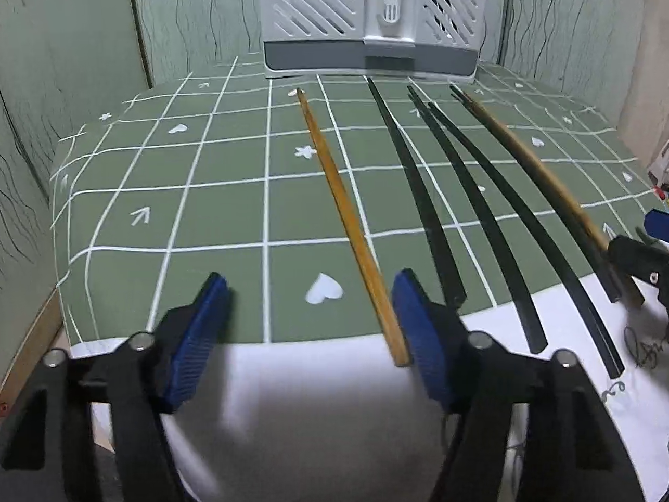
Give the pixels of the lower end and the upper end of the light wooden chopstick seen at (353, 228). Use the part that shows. (403, 368) and (298, 88)
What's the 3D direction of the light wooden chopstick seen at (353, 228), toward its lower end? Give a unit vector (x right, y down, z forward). [0.23, 0.76, -0.60]
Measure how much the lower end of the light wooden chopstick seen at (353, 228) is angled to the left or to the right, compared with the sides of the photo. 21 degrees to the right.
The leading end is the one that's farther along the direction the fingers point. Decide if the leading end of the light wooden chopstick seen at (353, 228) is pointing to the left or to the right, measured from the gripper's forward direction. To the left.
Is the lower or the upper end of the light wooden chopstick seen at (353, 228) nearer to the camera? The lower end.
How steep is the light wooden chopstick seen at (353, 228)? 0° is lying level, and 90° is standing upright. 1 degree.
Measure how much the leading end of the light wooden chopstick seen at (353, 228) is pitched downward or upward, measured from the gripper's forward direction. 27 degrees upward.
